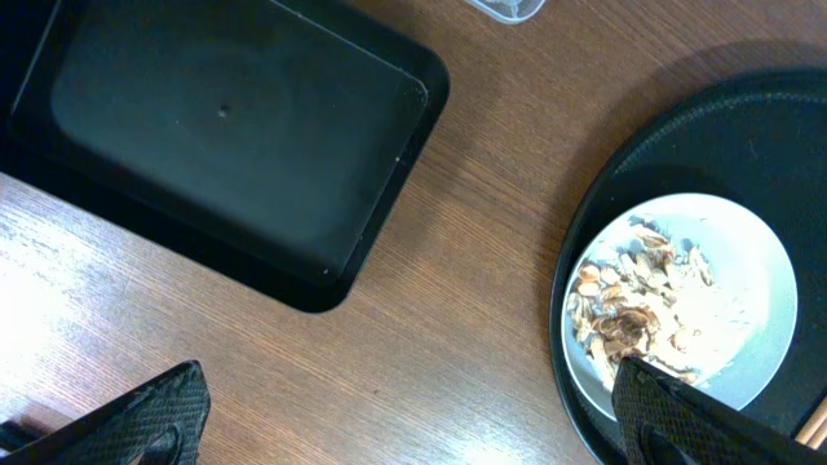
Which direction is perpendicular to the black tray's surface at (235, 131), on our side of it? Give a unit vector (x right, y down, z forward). [0.07, 0.12, -0.99]
